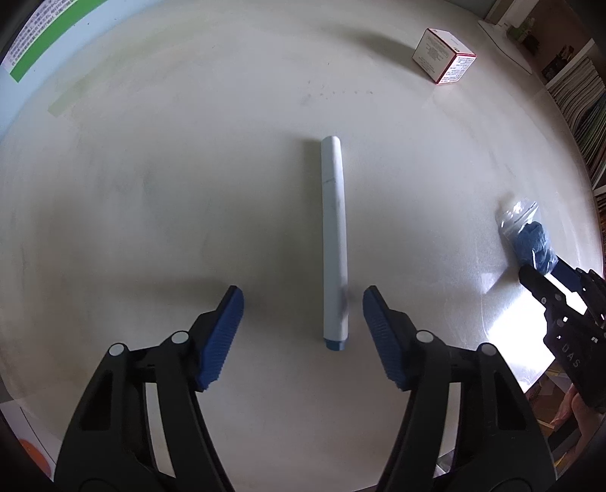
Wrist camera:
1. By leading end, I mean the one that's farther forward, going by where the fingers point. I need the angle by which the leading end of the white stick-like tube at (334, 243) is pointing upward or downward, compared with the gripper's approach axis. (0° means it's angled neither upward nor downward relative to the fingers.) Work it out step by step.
Ends: upper (330, 136); lower (334, 350)
Axis, lower to upper (right, down, forward): x=0.00, y=-0.99, z=0.14
Fingers: x=-0.01, y=-0.30, z=0.95
Result: 64° upward
